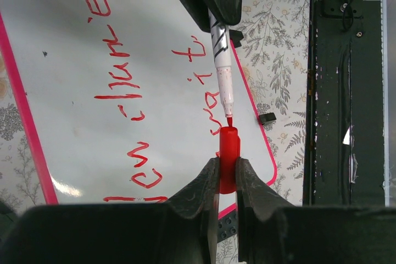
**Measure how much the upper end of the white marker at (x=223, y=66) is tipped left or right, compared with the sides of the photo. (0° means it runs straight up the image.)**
7° left

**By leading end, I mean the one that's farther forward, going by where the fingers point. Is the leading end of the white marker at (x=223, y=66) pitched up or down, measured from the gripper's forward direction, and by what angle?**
54° up

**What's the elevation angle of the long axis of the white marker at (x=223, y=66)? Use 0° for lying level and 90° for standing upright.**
19°

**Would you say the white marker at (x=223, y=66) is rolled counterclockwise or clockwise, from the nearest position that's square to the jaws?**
Counterclockwise

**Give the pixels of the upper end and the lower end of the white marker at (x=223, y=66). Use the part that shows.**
(x=216, y=9) and (x=229, y=117)

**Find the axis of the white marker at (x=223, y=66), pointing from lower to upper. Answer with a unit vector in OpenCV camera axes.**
x=-0.15, y=-0.97, z=-0.21

